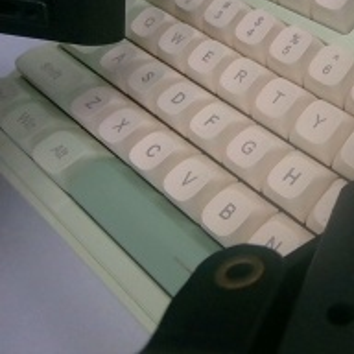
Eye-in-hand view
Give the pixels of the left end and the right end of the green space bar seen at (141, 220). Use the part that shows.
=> (83, 162) and (195, 273)
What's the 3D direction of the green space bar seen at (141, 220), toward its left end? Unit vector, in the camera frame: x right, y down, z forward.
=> [-0.53, -0.52, 0.67]
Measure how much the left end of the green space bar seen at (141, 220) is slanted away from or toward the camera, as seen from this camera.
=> 42° away
